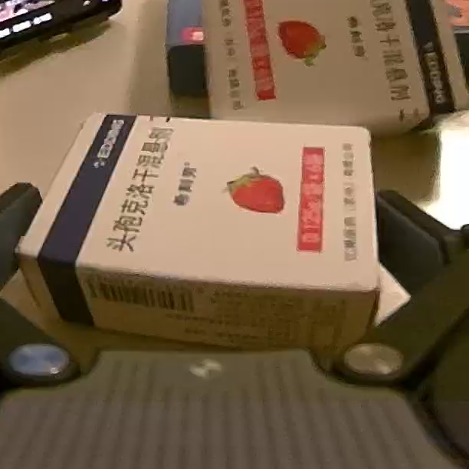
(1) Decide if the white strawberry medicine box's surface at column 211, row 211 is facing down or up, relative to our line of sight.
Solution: up
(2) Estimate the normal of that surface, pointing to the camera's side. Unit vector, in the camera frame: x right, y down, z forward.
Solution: (-0.02, -0.64, -0.77)
